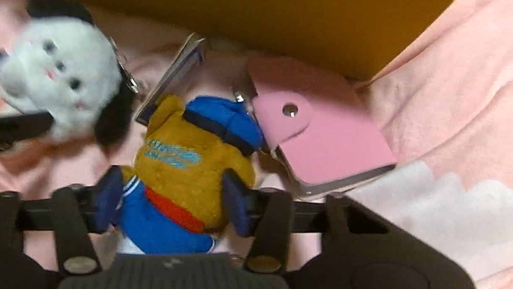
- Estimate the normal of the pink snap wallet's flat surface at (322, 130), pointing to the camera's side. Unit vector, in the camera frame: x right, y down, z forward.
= x=0.15, y=-0.54, z=-0.83
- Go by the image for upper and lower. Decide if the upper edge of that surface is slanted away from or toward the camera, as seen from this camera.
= Away.
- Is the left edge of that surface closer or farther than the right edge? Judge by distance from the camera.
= Closer.
